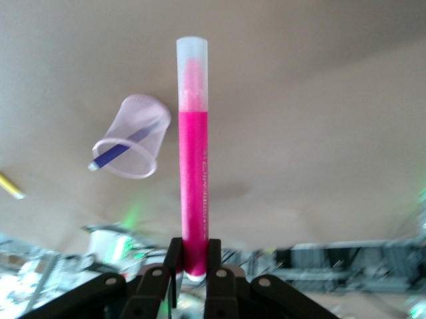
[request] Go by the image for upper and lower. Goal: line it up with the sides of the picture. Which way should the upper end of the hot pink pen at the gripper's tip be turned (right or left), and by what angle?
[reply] turn it right by 1°
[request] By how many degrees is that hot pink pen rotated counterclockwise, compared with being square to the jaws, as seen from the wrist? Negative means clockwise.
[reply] 0
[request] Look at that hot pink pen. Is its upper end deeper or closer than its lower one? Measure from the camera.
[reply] closer
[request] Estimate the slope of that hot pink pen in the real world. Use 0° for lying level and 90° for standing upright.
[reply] 41°
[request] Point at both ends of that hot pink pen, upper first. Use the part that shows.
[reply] column 190, row 36 and column 195, row 281
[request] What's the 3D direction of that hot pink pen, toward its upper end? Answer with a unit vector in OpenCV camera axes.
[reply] x=-0.01, y=-0.98, z=-0.19
